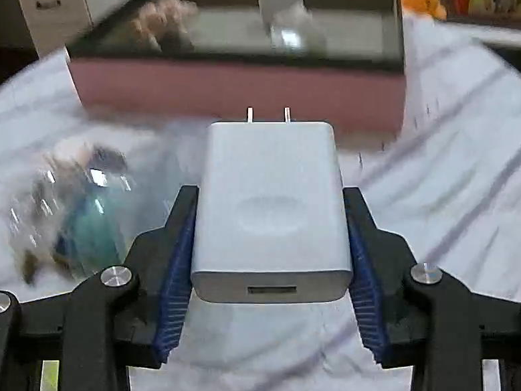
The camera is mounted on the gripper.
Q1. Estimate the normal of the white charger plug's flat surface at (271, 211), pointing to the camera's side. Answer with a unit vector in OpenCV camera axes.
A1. x=-0.05, y=-0.55, z=-0.83

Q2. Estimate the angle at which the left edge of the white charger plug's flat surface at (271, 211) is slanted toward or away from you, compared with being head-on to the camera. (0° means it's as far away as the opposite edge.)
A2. 2° away

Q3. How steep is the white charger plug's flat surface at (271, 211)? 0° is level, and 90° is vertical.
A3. 9°

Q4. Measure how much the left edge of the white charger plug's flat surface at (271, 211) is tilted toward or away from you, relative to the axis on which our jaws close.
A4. 2° away

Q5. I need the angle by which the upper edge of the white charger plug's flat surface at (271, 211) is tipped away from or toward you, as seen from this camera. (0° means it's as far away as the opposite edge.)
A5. 31° away

